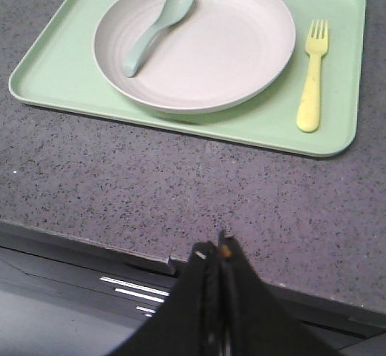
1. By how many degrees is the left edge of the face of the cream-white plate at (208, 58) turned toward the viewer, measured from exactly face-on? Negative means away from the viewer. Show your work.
Normal (right, down, forward): (-0.09, -0.48, -0.87)
Result: -4
